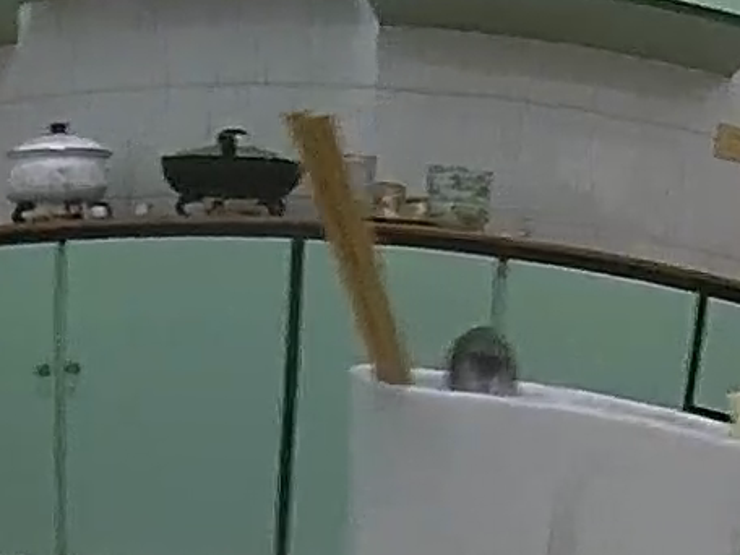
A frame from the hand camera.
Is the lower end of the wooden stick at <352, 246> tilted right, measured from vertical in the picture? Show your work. Ends: lower <396, 388>; upper <304, 108>
Result: Yep
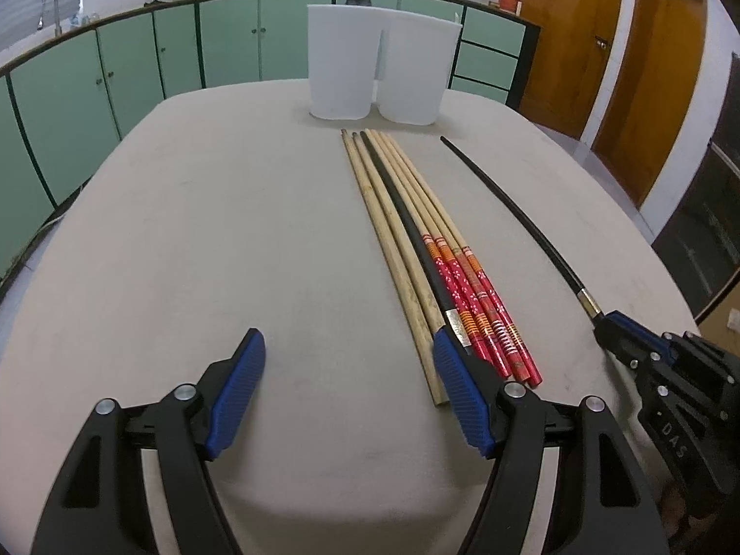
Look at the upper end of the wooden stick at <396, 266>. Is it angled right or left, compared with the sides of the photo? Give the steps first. Ends: upper <343, 130>; lower <442, 403>
Result: Left
